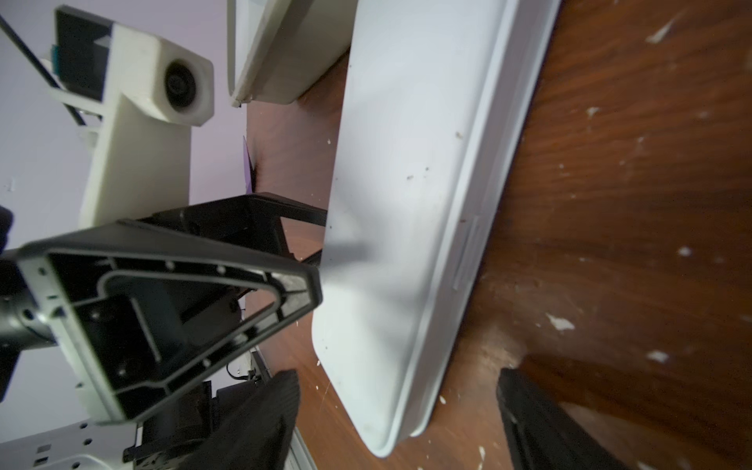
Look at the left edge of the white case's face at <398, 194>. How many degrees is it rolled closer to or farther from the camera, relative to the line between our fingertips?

Farther by 52°

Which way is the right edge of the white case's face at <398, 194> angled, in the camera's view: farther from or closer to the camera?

Closer

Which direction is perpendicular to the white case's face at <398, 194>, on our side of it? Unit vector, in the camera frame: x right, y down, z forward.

[-0.81, 0.03, -0.58]

